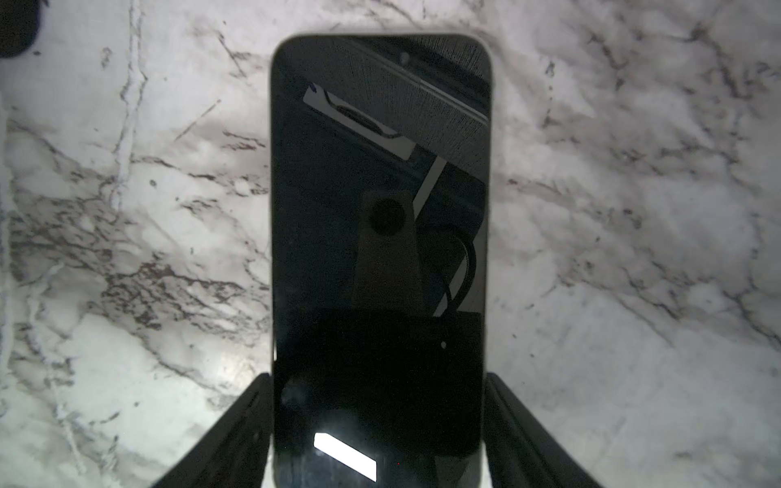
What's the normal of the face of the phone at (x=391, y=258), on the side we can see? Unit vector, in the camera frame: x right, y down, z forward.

(0.02, 0.04, -1.00)

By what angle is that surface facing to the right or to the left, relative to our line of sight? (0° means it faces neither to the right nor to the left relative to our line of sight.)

1° to the right

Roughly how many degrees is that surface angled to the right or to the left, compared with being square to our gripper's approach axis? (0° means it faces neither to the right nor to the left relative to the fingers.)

2° to the left

